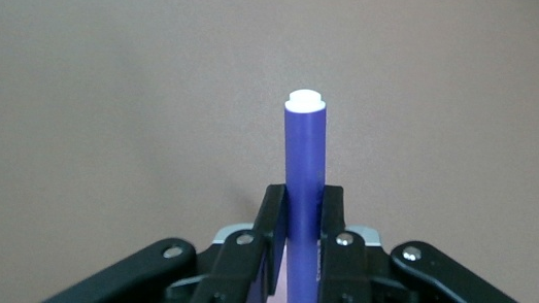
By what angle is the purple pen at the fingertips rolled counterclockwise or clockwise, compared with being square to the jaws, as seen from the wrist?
3° clockwise
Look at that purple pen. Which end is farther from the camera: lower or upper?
the lower end
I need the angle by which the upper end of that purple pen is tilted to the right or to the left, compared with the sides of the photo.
1° to the right
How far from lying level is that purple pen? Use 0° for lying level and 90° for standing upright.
33°
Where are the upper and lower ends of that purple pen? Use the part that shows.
(306, 90) and (303, 302)
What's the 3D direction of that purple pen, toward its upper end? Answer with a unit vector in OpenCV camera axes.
[-0.02, -0.92, -0.40]
